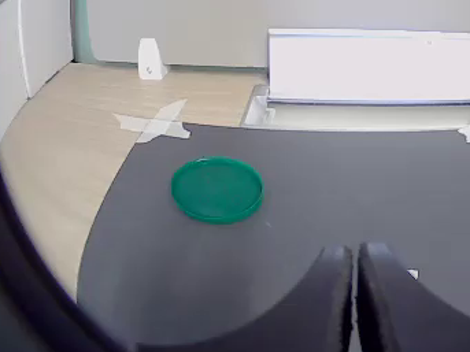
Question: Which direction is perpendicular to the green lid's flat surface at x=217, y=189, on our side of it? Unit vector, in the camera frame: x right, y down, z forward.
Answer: x=-0.12, y=-0.76, z=-0.63

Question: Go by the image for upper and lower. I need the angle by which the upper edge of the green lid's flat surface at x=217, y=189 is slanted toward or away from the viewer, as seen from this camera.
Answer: away by 48°

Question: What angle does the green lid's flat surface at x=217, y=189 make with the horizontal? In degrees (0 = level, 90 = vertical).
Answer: 2°

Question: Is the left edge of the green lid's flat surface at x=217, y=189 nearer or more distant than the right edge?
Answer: more distant

